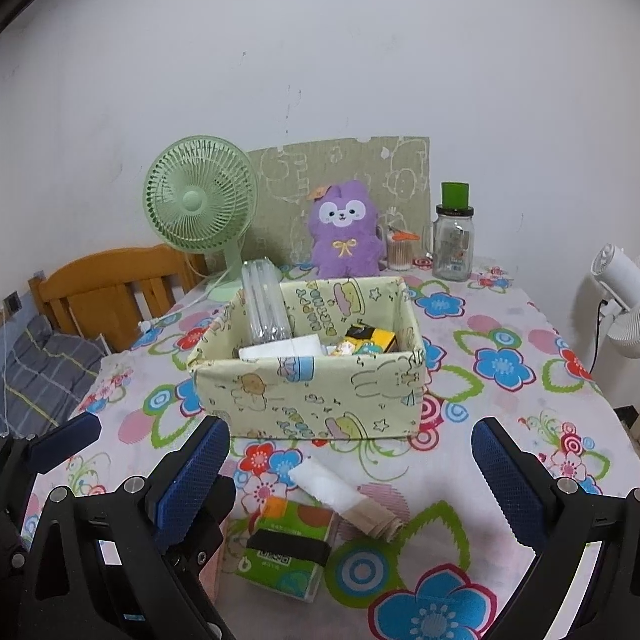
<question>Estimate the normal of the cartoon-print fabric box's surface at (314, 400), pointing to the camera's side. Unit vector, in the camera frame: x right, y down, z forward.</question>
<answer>[-0.10, 0.51, -0.86]</answer>
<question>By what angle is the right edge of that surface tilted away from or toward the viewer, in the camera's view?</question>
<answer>9° toward the viewer</answer>
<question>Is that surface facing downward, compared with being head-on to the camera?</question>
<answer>yes</answer>
